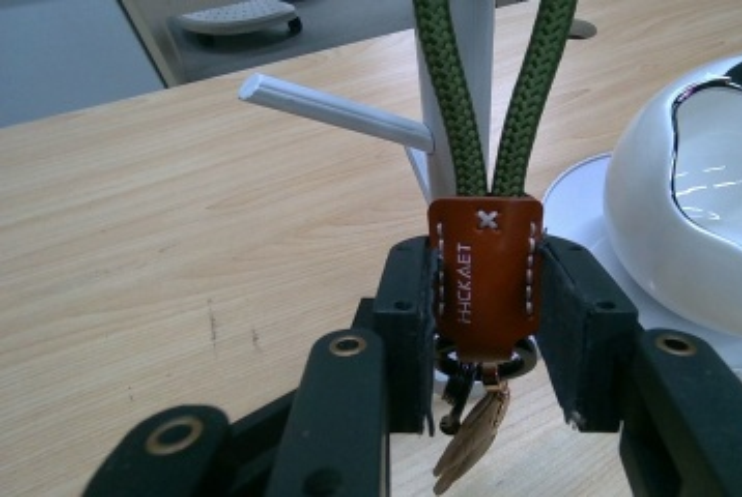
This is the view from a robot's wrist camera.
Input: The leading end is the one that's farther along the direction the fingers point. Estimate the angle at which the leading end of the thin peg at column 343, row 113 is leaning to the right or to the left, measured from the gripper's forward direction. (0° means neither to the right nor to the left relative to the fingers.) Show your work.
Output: Ends: right column 435, row 139; left column 240, row 84
Axis, left to right (right, down, forward): x=0.83, y=0.05, z=0.55
Fingers: x=0.14, y=-0.30, z=0.94
Result: 50 degrees right
